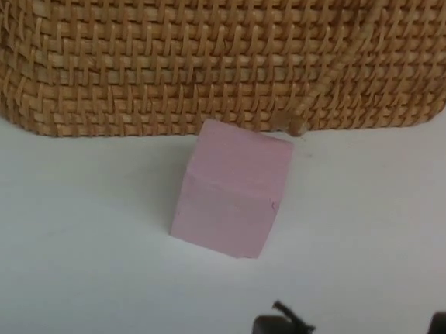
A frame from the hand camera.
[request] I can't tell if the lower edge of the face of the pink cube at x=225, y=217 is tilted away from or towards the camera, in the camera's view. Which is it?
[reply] Away from the camera.
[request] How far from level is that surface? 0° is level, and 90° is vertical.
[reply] 89 degrees.
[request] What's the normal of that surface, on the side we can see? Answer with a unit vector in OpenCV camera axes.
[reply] [-0.17, 0.63, -0.76]
